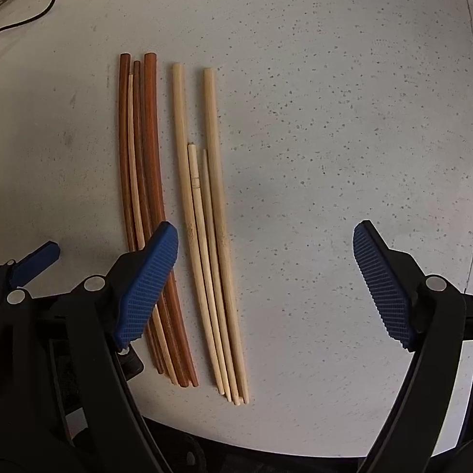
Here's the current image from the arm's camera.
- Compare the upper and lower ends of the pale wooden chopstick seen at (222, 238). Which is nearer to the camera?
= upper
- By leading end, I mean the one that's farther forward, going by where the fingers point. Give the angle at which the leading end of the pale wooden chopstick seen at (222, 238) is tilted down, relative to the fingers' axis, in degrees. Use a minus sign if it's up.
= -74
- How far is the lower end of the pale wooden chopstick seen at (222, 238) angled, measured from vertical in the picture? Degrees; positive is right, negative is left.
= 6
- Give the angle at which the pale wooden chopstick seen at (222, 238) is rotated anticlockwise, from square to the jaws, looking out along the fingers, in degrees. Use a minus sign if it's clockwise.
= 5
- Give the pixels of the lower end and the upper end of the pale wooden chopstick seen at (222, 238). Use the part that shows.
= (247, 403) and (209, 68)
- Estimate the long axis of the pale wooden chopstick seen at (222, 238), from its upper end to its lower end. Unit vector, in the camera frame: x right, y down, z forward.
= (0.09, 0.96, 0.25)
